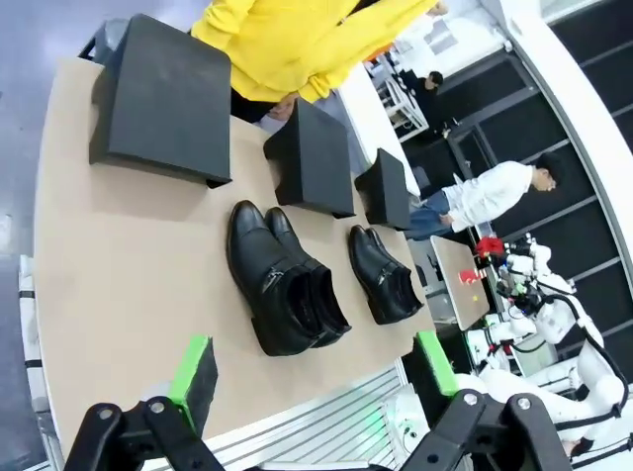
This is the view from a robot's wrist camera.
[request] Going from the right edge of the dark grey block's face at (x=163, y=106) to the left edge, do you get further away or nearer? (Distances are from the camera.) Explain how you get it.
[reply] Normal (right, down, forward): x=0.81, y=-0.16, z=-0.56
Result: Nearer.
